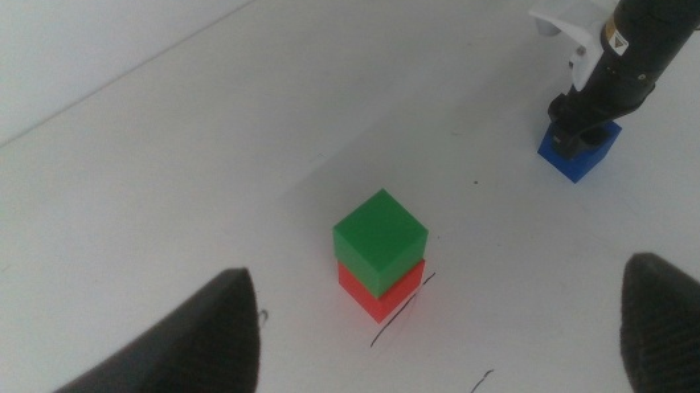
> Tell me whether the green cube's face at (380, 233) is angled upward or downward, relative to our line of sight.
Upward
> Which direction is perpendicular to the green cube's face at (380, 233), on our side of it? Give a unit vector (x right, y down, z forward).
[-0.03, -0.39, -0.92]
